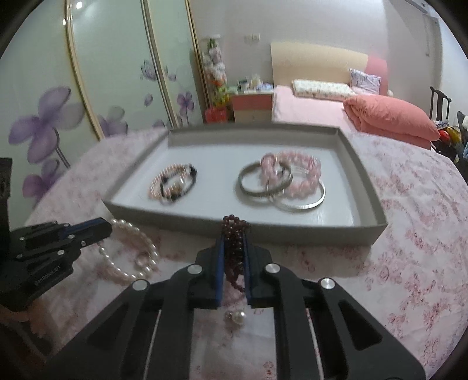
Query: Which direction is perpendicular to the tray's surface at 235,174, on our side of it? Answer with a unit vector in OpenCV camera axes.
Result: x=-0.13, y=-0.72, z=-0.68
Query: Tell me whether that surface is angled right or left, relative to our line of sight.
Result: left
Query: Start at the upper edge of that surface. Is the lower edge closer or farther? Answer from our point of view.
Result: closer
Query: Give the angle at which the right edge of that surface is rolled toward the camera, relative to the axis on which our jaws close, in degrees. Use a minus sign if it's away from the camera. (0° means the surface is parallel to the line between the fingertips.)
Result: 8
